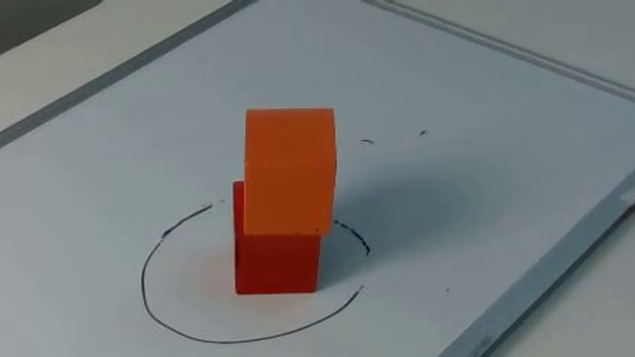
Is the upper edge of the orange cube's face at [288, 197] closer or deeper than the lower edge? Closer
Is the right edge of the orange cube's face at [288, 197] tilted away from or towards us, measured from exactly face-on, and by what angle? Away by 3°
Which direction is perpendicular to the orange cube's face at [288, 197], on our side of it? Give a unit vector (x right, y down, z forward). [0.06, 0.58, -0.81]
